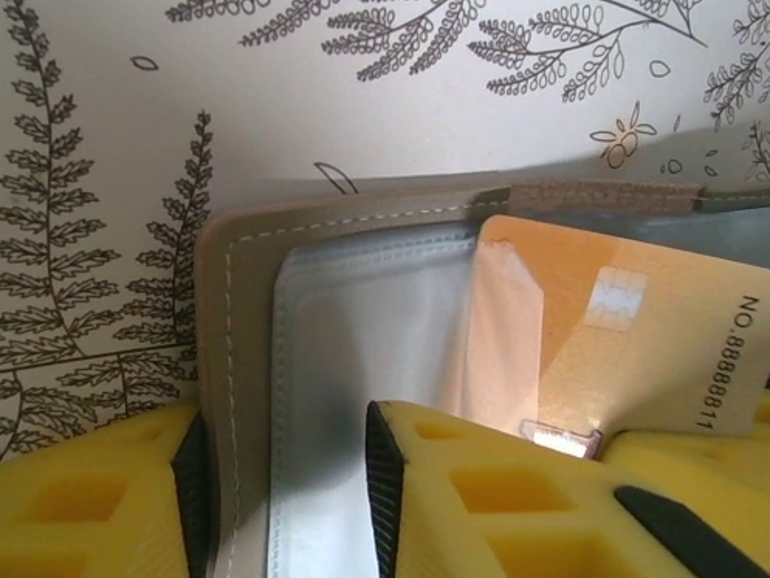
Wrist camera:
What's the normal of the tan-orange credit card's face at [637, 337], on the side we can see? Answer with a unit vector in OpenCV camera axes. x=0.03, y=0.39, z=-0.92
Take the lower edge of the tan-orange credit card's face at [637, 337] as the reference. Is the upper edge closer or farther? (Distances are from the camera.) closer
